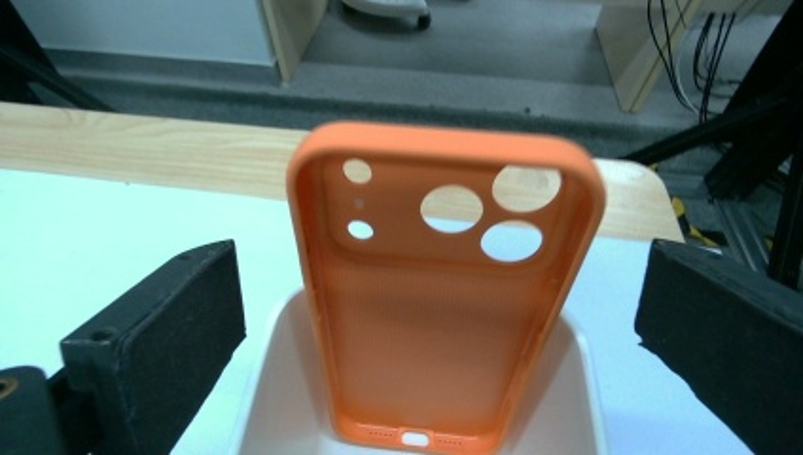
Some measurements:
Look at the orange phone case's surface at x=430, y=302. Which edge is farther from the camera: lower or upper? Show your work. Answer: Normal (right, down, forward): (-0.12, 0.63, -0.77)
Result: the lower edge
